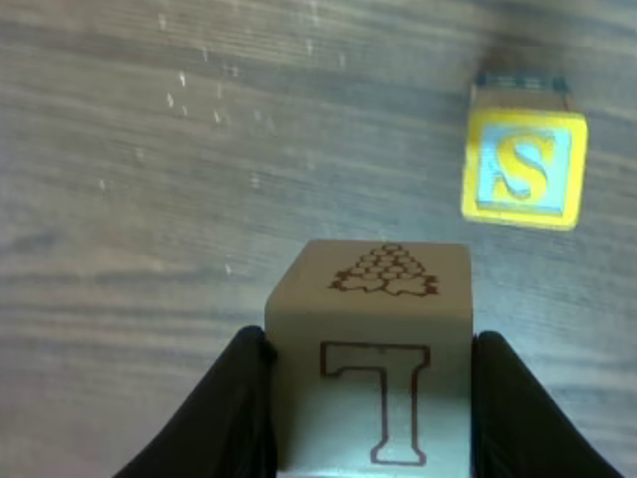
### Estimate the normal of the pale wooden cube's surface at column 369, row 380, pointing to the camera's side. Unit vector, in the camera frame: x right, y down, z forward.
[-0.20, 0.19, -0.96]

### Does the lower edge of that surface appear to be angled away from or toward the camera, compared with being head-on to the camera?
away from the camera

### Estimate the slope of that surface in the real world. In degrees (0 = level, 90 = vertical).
14°

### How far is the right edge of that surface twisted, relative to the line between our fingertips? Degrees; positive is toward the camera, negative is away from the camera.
5

